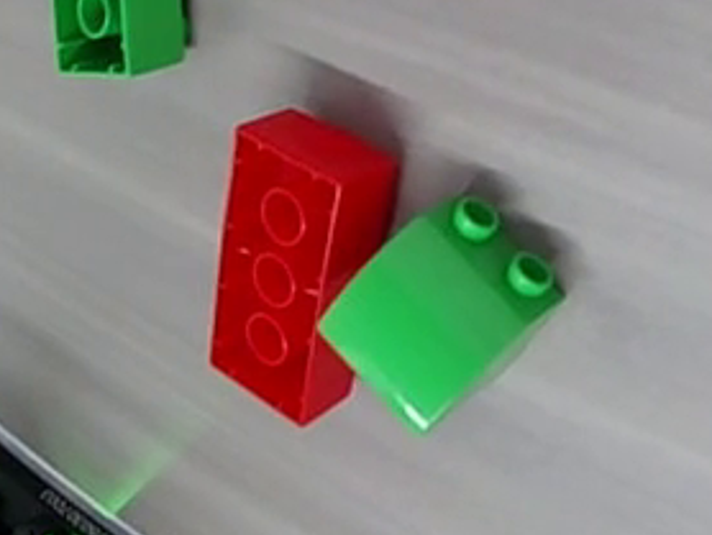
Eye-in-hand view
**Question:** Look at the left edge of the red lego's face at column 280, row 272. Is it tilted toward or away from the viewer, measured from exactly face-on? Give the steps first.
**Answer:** Normal (right, down, forward): x=-0.60, y=0.31, z=-0.74
Result: away

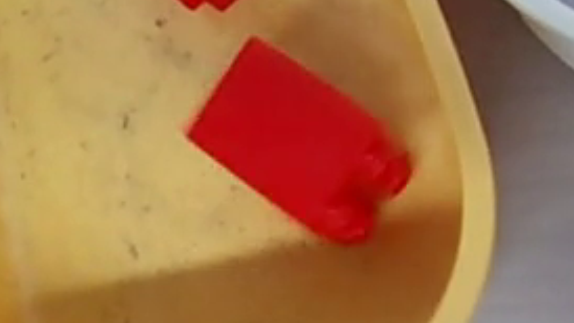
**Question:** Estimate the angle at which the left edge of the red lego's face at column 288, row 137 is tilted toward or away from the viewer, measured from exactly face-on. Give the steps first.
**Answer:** Normal (right, down, forward): x=-0.31, y=-0.16, z=-0.94
Result: 18 deg away

